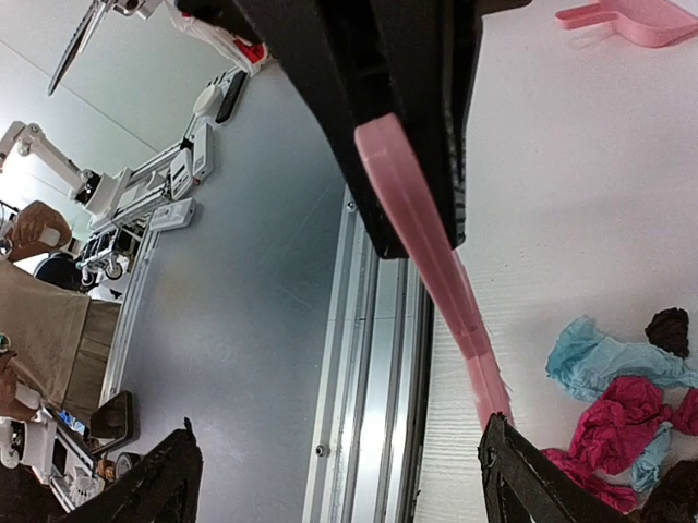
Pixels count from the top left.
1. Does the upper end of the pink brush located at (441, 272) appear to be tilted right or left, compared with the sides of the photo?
left
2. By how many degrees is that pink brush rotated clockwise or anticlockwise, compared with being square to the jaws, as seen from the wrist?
anticlockwise by 28°
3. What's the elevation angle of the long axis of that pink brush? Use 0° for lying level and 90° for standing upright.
72°
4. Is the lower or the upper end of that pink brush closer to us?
upper
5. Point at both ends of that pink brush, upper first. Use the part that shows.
(367, 123) and (505, 426)
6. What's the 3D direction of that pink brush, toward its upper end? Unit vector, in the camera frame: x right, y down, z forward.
[-0.46, -0.65, -0.61]
